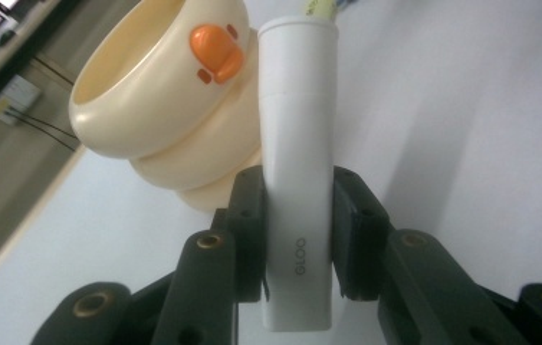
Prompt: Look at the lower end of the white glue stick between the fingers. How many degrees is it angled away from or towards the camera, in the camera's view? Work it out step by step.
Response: Ends: lower (x=295, y=332); upper (x=297, y=13)
Axis, upper to lower (right, down, forward): (0.00, 1.00, 0.04)
Result: Away by 3 deg.

